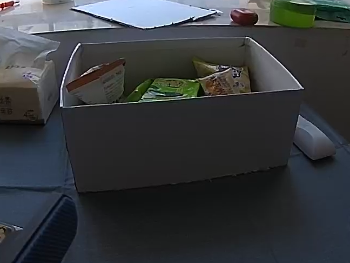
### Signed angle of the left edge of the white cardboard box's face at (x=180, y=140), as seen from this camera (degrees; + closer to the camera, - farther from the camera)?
15

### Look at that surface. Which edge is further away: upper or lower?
lower

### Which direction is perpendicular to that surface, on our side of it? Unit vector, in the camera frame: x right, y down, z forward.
x=0.20, y=0.55, z=-0.81

